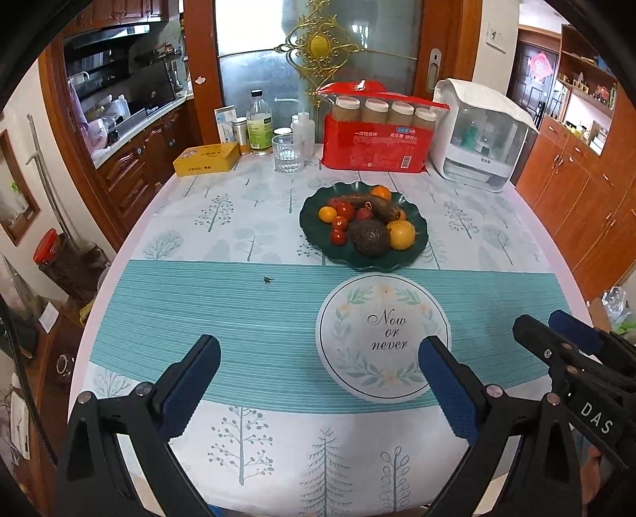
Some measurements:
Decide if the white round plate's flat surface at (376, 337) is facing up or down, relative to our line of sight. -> up
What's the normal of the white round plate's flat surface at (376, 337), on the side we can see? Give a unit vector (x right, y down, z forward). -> (0.02, -0.65, -0.76)
